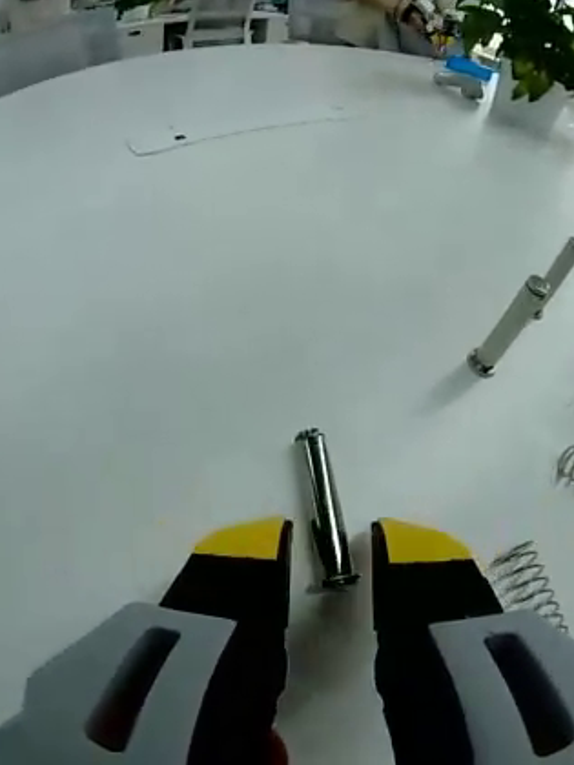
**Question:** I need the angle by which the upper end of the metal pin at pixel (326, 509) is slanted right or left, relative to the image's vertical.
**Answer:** left by 10 deg

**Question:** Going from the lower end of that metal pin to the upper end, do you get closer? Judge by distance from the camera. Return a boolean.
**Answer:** false

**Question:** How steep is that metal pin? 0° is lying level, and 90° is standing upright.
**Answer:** 2 deg

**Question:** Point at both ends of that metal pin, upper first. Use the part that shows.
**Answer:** (312, 428) and (340, 588)

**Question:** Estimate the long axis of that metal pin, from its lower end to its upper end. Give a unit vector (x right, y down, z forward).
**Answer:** (-0.10, -0.86, 0.50)

